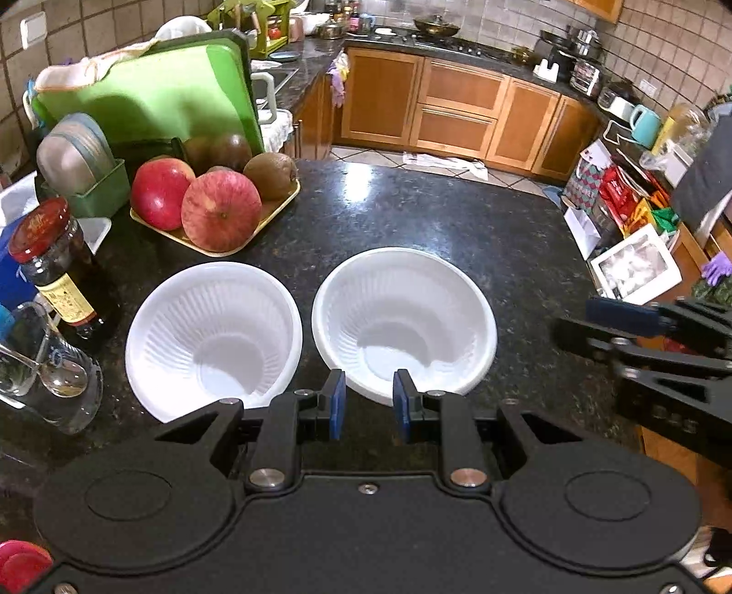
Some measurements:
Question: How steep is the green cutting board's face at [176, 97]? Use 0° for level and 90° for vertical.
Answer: 69°

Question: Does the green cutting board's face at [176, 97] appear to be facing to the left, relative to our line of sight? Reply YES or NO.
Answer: YES

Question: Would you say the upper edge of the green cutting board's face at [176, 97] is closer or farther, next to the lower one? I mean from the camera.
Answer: closer

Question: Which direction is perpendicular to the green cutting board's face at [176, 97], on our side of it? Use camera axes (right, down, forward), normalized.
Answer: x=-0.07, y=0.96, z=-0.28

